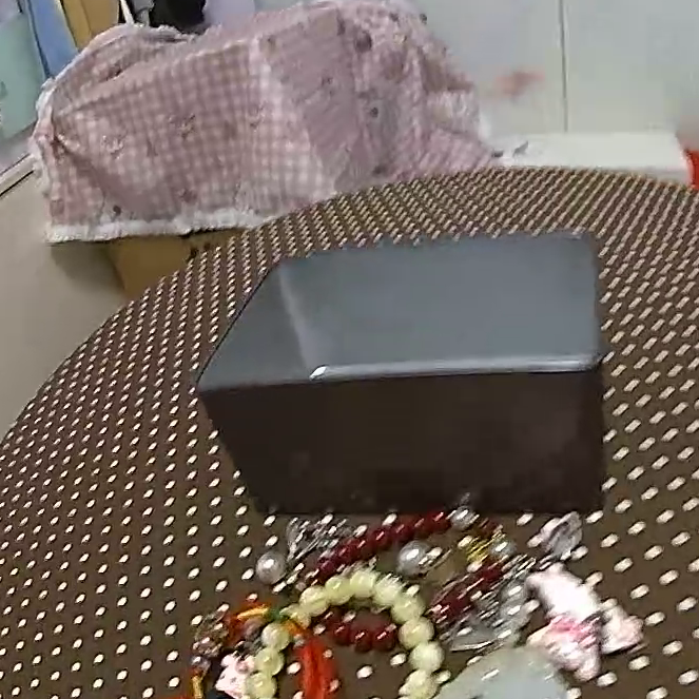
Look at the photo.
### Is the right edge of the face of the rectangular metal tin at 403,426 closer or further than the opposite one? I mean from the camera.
closer

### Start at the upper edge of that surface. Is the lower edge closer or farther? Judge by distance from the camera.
farther

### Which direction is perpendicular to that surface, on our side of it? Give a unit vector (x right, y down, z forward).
[-0.25, 0.58, -0.77]

